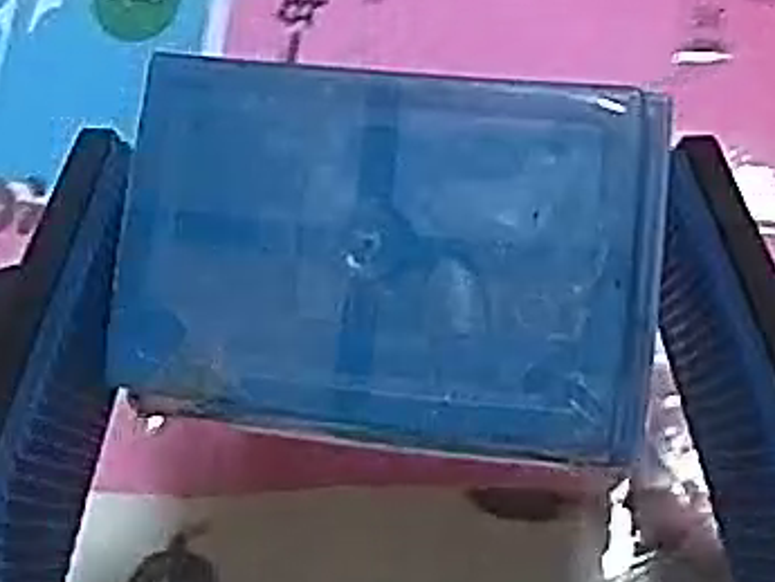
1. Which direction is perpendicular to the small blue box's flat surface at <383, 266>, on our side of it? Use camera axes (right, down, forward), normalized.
x=-0.15, y=-0.12, z=-0.98
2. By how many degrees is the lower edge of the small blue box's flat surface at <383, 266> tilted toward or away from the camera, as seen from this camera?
8 deg toward the camera
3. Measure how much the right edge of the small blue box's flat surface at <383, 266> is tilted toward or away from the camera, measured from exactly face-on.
9 deg toward the camera
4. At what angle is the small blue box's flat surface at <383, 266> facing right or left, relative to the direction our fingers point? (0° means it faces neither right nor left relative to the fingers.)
12 deg left
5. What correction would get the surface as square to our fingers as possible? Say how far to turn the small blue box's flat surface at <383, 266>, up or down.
turn it 41 deg down
